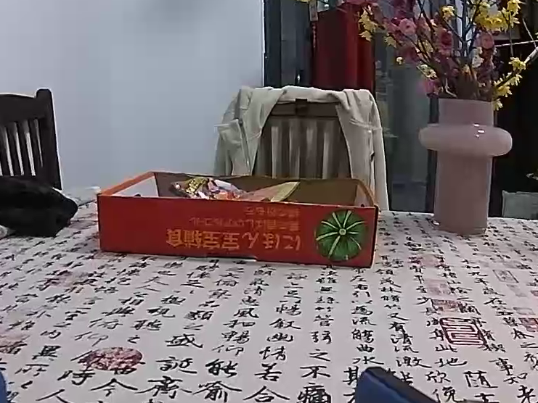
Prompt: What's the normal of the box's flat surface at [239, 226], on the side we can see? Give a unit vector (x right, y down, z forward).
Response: [-0.09, 0.22, -0.97]

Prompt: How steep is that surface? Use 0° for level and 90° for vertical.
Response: 86°.

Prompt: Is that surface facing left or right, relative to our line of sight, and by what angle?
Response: Left by 9°.

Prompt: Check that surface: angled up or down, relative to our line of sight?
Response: Down.

